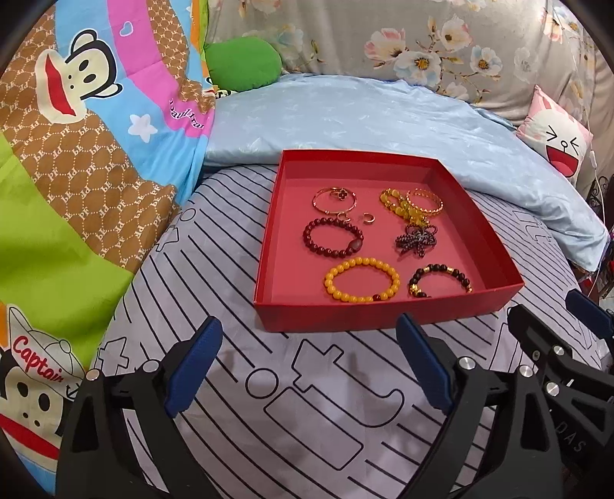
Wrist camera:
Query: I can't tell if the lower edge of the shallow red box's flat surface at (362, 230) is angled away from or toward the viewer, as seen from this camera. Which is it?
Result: toward
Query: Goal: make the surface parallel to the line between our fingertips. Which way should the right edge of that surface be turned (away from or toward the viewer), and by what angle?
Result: turn it 2 degrees away from the viewer
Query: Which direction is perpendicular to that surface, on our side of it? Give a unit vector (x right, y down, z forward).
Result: [-0.02, -0.67, -0.74]
